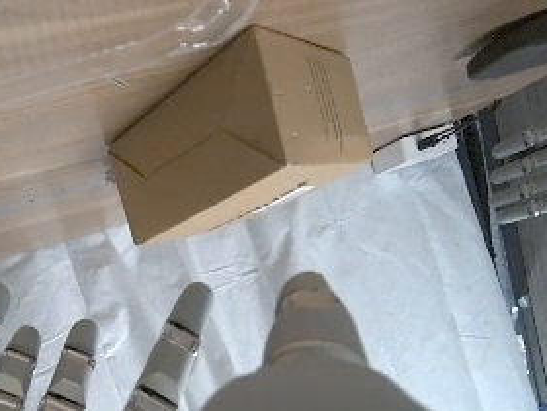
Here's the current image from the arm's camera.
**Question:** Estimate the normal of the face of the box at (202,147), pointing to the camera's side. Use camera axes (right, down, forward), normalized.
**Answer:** x=-0.42, y=0.01, z=-0.91

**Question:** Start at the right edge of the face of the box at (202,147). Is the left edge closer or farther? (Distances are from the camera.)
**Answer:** farther

